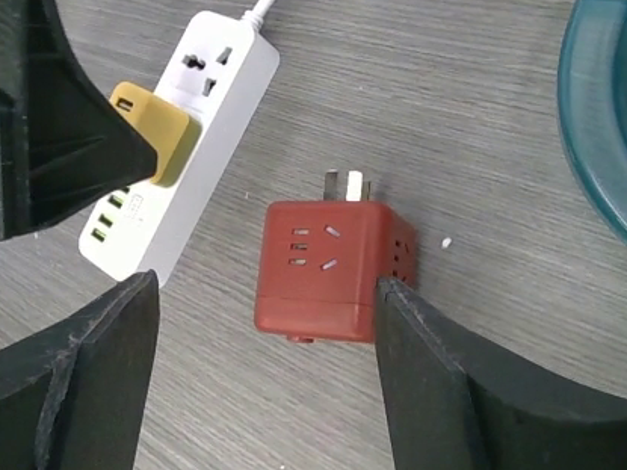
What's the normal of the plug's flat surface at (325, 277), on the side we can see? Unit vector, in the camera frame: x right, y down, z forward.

[-0.40, -0.21, -0.89]

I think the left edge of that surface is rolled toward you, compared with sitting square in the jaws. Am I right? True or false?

false

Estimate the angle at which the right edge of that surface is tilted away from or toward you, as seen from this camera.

23 degrees toward me

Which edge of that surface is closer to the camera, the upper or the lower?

the lower edge

